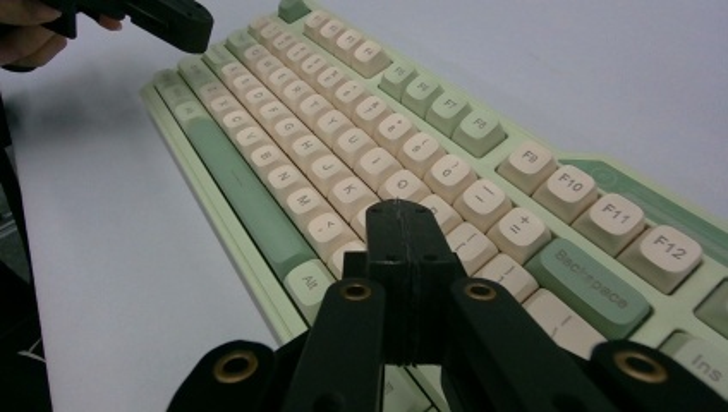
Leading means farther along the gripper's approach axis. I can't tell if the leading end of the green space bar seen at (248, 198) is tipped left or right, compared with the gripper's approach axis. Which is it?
left
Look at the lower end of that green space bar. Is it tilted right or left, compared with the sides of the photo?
right
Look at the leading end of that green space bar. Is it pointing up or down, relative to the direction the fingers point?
up
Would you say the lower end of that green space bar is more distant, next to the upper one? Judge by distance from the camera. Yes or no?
no
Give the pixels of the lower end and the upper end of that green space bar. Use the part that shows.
(299, 269) and (194, 120)
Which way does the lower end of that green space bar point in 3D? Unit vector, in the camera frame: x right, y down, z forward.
[0.59, 0.61, -0.52]
